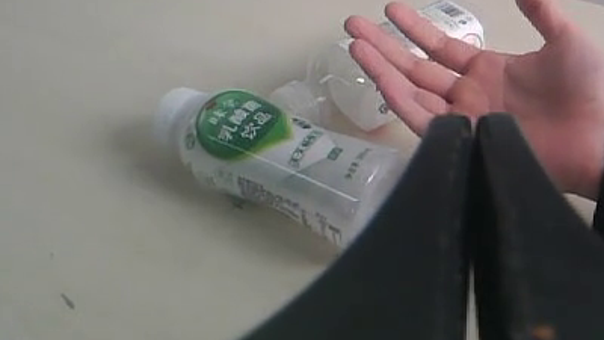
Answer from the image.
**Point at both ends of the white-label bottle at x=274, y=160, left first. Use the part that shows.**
x=158, y=107 and x=385, y=211

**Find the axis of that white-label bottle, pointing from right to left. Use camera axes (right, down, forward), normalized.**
(-0.79, -0.38, 0.49)

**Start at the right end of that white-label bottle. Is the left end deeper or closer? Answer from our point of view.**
deeper

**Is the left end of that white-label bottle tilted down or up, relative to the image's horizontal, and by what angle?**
up by 25°

